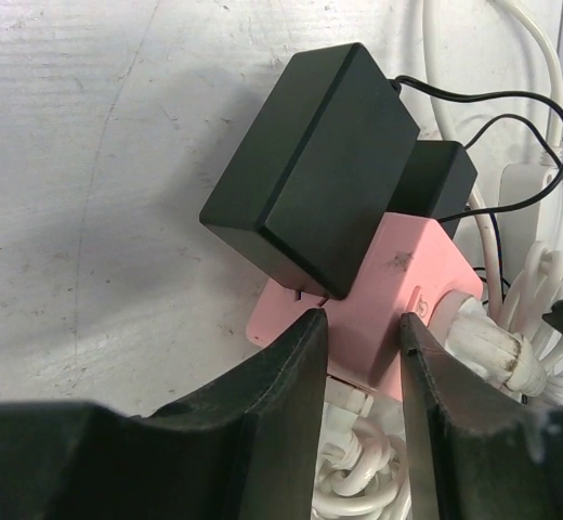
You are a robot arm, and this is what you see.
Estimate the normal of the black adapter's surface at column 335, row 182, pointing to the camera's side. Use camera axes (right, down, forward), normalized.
[0.60, 0.11, -0.79]
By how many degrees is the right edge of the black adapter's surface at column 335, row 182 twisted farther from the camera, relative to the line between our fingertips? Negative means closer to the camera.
49
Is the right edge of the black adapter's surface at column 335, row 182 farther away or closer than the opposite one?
farther away
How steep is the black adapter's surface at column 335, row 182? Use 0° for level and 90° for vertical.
10°
